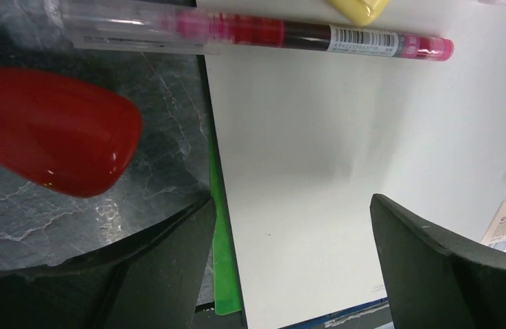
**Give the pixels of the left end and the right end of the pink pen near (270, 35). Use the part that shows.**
(64, 23) and (453, 47)

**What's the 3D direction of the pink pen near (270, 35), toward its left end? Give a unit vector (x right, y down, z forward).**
x=-0.99, y=0.07, z=-0.16

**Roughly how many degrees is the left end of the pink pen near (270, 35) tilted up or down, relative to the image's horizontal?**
4° up.

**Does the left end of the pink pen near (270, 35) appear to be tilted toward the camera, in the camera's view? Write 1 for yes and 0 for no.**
1

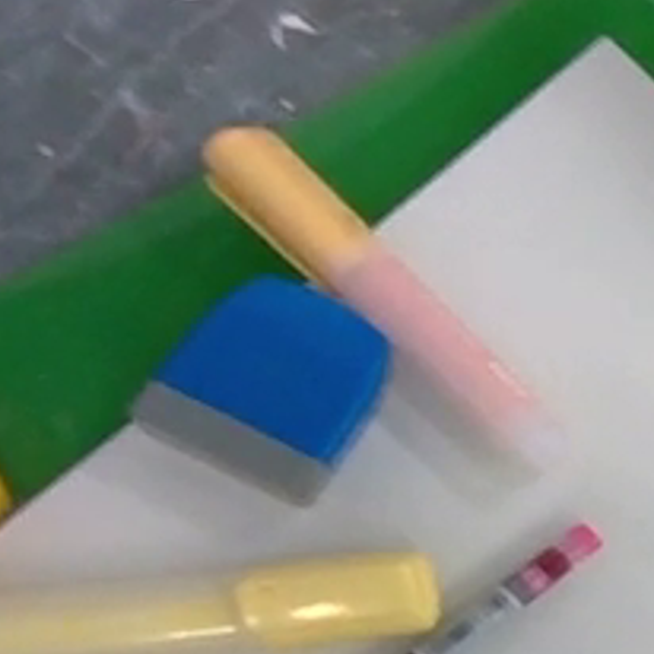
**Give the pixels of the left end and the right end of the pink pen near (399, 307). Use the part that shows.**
(217, 133) and (556, 457)

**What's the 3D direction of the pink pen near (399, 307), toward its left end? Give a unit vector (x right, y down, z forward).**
x=-0.65, y=-0.72, z=0.22

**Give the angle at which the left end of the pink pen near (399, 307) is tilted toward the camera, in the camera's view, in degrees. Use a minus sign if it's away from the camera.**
-12

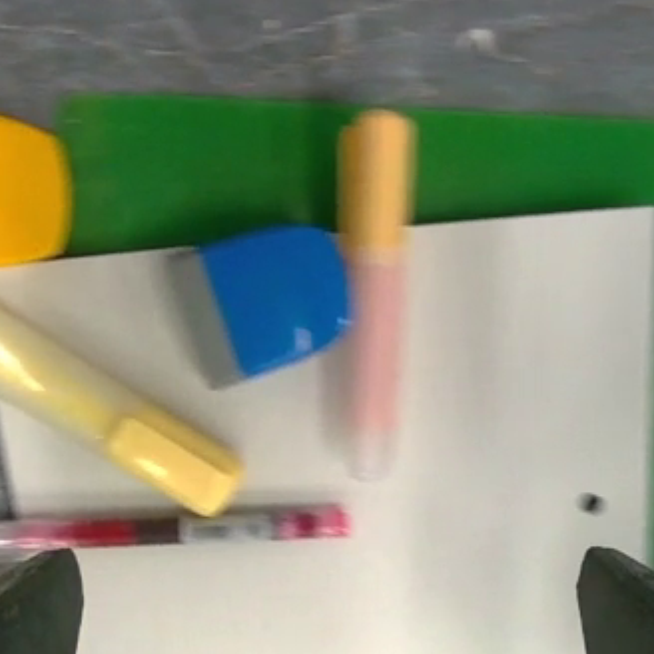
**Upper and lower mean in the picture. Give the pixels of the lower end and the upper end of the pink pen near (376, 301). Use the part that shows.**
(376, 479) and (375, 110)

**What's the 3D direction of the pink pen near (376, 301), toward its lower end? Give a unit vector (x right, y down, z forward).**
x=0.02, y=0.99, z=0.12

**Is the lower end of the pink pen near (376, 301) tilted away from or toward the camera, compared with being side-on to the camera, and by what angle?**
6° away from the camera.

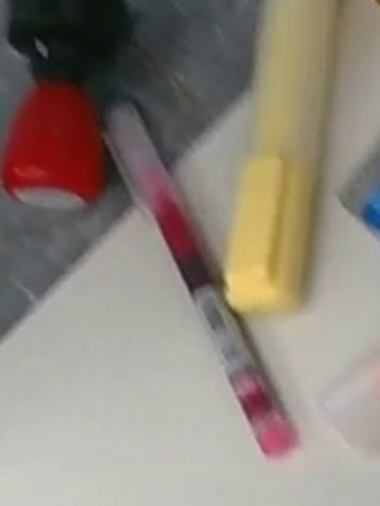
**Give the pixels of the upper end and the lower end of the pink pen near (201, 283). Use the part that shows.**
(111, 103) and (285, 453)

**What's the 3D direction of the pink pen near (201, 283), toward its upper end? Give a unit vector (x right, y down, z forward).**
x=-0.37, y=-0.71, z=0.60

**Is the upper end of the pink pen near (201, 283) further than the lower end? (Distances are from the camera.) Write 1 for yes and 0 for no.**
1

